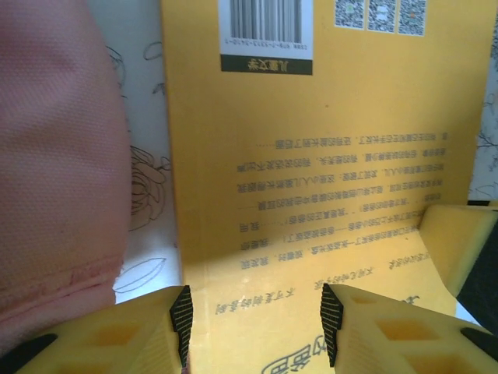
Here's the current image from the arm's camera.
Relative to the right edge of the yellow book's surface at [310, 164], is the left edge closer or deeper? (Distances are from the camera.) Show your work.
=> Normal (right, down, forward): (0.36, 0.17, -0.92)
Result: closer
